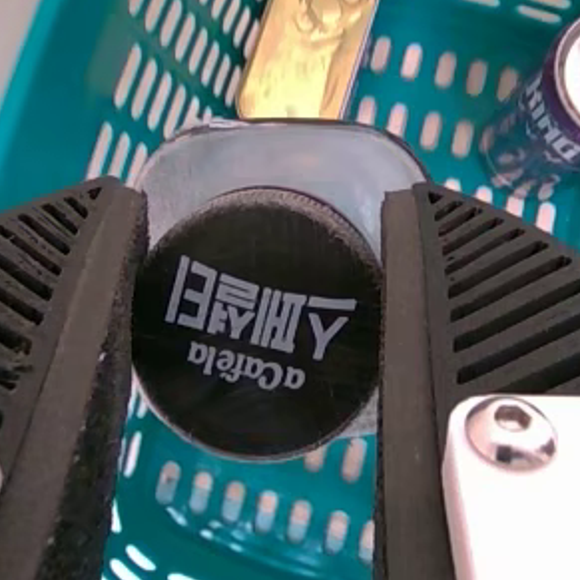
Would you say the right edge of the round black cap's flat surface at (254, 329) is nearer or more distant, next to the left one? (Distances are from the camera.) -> nearer
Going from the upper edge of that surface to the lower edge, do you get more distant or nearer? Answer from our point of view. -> more distant
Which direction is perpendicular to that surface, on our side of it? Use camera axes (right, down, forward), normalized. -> x=-0.10, y=0.20, z=-0.97
